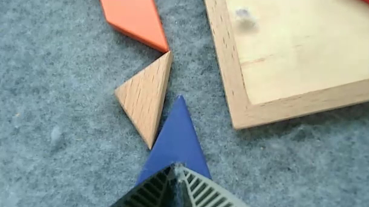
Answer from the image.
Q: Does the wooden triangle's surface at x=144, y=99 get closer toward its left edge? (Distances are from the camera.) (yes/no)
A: No
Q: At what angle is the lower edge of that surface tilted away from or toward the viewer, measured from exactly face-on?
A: 10° toward
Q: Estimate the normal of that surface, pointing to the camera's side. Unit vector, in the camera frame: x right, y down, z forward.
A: (-0.14, -0.16, -0.98)
